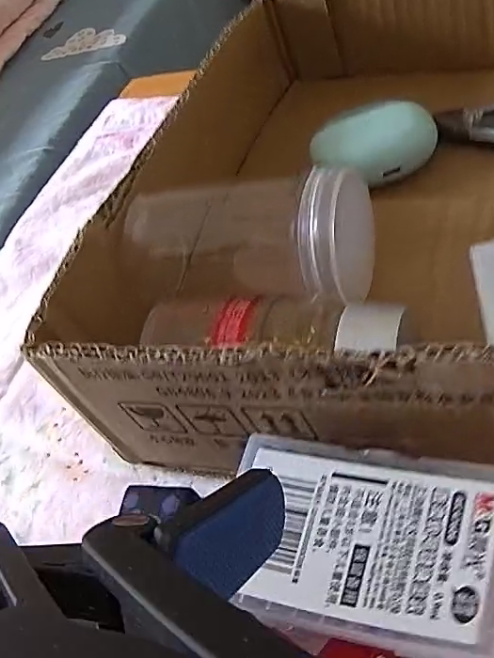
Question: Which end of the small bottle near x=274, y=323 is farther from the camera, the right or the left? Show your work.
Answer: Ends: left x=141, y=319; right x=408, y=328
Axis, right to left (right, down, forward): [-0.92, -0.03, 0.40]
Result: the left end

